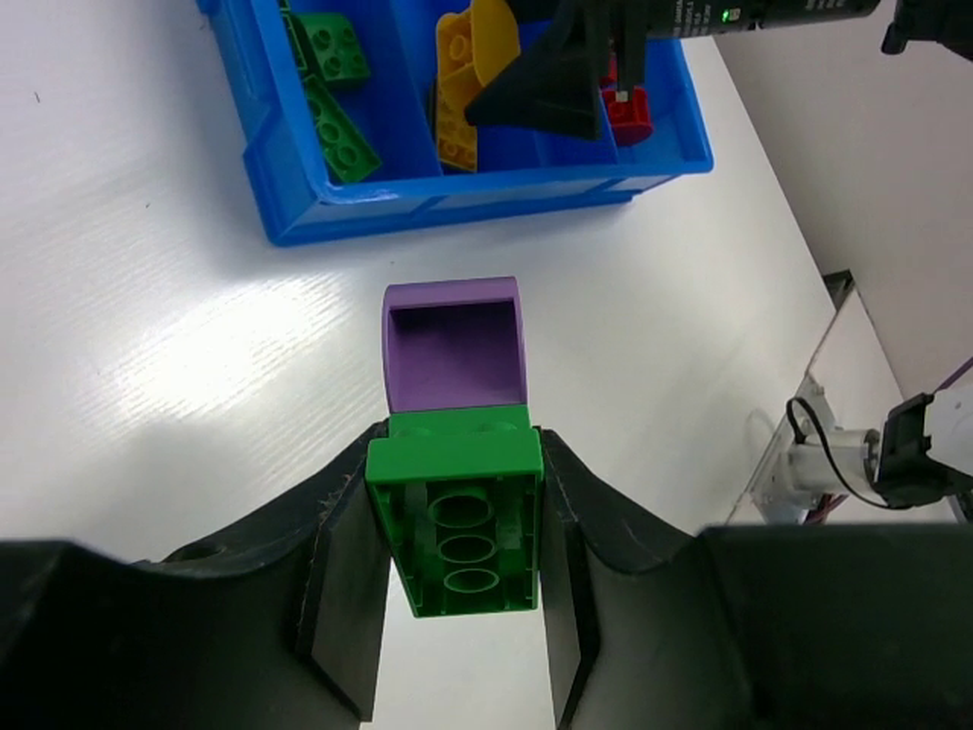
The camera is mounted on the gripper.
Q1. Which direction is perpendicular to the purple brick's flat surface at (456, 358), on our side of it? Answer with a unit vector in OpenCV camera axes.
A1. [0.01, -0.35, -0.94]

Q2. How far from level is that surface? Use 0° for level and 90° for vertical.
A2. 37 deg.

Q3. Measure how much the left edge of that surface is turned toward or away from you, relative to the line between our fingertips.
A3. Toward me by 1 deg.

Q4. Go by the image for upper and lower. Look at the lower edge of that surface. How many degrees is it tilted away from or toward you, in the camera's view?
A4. Toward me by 21 deg.

